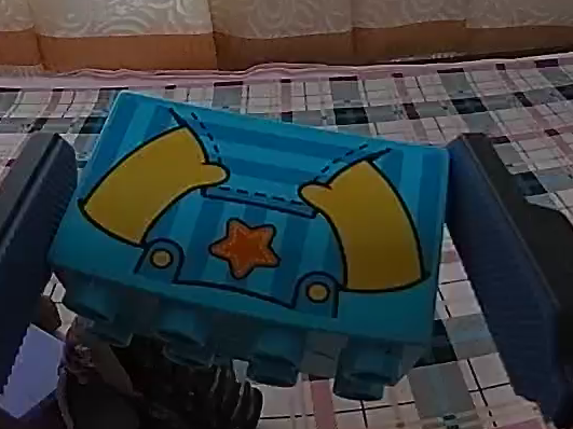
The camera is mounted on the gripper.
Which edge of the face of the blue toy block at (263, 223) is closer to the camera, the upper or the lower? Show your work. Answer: Normal (right, down, forward): x=0.03, y=-0.46, z=-0.89
Result: lower
